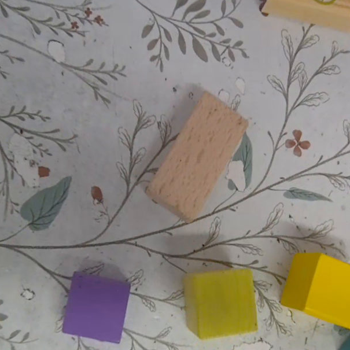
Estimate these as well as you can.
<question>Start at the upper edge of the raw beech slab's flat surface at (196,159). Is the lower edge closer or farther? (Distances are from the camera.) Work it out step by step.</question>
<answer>Normal (right, down, forward): x=0.16, y=-0.20, z=-0.97
Result: closer</answer>
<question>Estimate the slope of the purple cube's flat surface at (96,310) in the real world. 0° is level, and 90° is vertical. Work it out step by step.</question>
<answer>Normal (right, down, forward): x=0.13, y=-0.18, z=-0.98
Up: x=0.14, y=-0.21, z=-0.97
Result: 2°</answer>
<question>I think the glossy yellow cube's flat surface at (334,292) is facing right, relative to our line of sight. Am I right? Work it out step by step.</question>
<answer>Normal (right, down, forward): x=0.10, y=-0.19, z=-0.98
Result: yes</answer>
